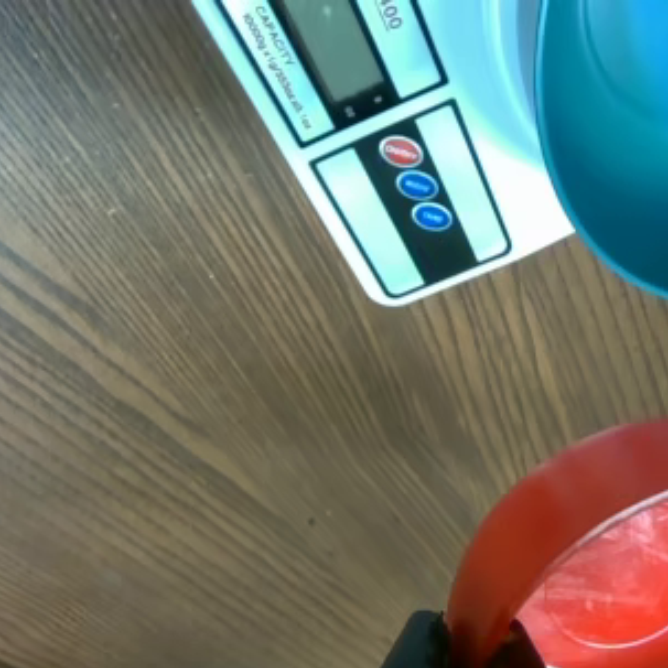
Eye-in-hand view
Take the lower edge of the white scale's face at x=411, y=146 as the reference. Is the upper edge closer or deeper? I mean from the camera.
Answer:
closer
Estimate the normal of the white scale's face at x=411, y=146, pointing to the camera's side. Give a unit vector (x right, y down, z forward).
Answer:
[0.02, 0.63, -0.78]
